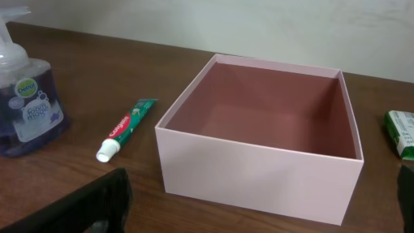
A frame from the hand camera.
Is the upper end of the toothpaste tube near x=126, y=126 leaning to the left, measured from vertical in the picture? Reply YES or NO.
NO
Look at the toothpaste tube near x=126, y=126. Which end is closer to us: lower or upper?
Lower.
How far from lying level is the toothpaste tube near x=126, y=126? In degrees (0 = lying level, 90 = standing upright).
2 degrees.
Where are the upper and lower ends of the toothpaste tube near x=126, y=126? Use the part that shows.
x=150, y=95 and x=99, y=160
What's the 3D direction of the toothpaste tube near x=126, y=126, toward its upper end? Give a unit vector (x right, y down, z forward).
(0.18, -0.55, 0.82)
